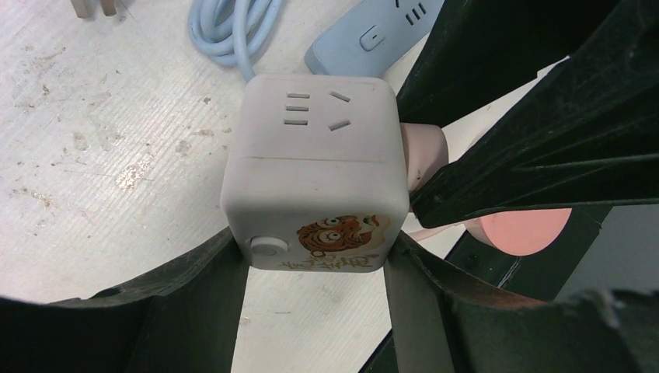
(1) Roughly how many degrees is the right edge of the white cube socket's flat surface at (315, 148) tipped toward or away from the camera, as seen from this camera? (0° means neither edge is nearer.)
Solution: Away from the camera by 2°.
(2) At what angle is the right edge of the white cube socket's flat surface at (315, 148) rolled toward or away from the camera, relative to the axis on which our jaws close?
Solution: Away from the camera by 4°.
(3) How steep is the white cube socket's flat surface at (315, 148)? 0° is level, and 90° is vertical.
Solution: 40°.
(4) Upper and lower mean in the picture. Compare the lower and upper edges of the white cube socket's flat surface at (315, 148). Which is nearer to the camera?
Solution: The lower edge.
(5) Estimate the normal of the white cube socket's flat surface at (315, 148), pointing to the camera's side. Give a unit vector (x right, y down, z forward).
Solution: x=0.06, y=-0.51, z=-0.86
